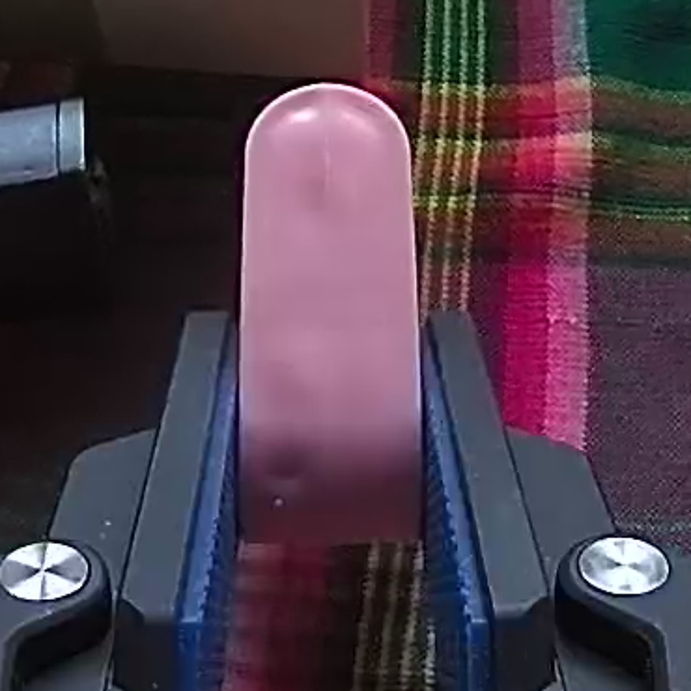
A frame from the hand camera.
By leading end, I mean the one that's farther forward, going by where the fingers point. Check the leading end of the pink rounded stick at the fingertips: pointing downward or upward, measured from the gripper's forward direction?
upward
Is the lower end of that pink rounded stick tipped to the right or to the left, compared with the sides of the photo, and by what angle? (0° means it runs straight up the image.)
0 degrees
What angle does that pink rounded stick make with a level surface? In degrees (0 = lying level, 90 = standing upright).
13 degrees
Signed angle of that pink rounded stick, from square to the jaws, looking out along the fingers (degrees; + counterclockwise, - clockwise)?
-1
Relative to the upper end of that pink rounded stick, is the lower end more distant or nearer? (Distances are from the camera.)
nearer
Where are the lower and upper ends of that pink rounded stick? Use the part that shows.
column 330, row 544 and column 332, row 85
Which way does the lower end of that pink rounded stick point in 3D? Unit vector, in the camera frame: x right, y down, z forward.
x=0.00, y=0.98, z=-0.21
